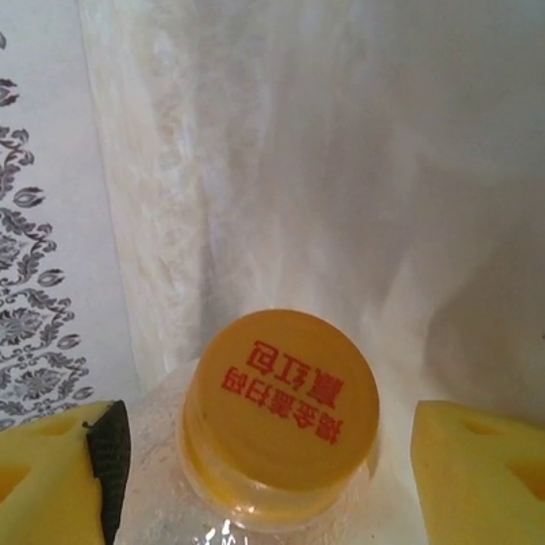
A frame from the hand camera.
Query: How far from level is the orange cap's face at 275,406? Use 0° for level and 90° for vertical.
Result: 85°
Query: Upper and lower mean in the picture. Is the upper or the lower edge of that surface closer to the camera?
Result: Lower
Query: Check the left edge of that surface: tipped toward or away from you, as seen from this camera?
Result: Toward
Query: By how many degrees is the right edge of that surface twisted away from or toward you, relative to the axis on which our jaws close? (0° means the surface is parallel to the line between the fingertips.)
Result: Away by 7°
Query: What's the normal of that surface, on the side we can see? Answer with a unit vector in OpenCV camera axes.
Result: [0.13, -0.51, -0.85]
